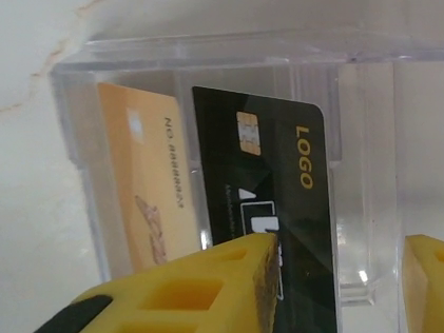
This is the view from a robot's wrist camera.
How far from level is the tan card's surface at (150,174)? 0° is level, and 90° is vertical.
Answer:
31 degrees
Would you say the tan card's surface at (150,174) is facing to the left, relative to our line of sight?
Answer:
yes
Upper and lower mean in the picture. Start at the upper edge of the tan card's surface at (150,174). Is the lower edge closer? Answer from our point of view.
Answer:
no
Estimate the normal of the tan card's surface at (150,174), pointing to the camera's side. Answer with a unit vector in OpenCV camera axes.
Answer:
x=-0.69, y=0.29, z=-0.66
